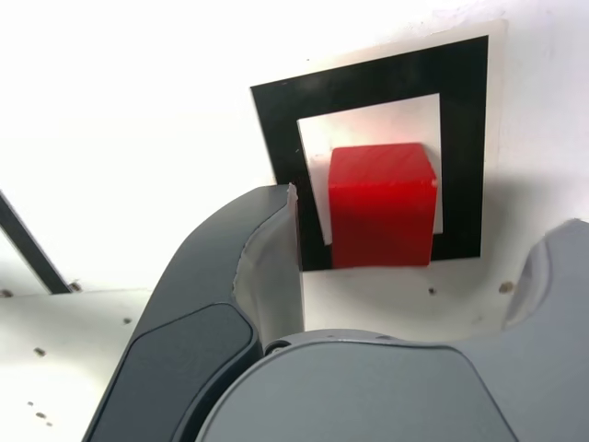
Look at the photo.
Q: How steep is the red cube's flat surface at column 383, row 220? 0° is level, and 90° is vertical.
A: 2°
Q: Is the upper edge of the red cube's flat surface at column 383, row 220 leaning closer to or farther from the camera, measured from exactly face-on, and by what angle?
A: 31° closer
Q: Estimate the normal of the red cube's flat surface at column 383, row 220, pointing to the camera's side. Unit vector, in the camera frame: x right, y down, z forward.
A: (-0.18, 0.52, -0.83)
